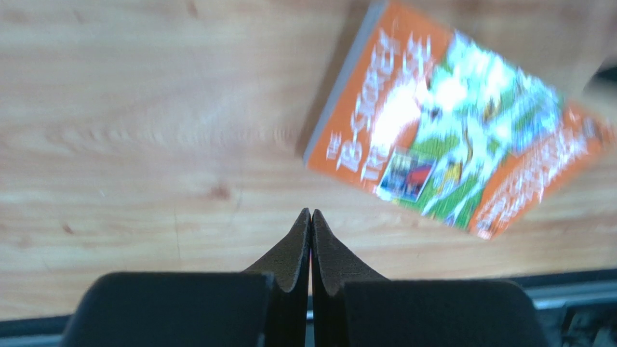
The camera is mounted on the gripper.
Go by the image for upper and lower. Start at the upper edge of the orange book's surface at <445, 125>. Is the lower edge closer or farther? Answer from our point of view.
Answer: farther
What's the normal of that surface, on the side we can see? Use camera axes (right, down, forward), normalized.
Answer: [0.03, 0.46, -0.89]
